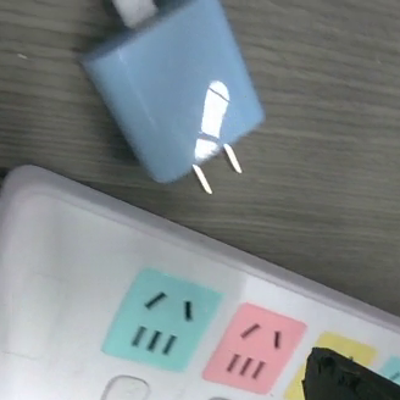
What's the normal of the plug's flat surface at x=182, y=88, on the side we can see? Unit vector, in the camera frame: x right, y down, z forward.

(0.38, 0.25, -0.89)

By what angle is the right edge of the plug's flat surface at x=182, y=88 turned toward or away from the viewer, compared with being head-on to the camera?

21 degrees away from the viewer.

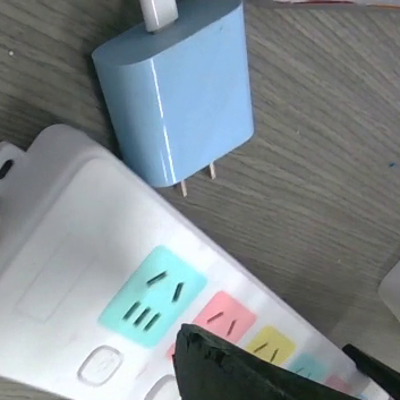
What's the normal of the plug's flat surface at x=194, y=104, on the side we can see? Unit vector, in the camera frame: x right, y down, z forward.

(0.61, 0.38, -0.70)

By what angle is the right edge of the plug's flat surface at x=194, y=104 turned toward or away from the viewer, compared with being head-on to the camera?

39 degrees away from the viewer.

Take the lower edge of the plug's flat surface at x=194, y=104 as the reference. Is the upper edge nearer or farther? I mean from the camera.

Nearer.

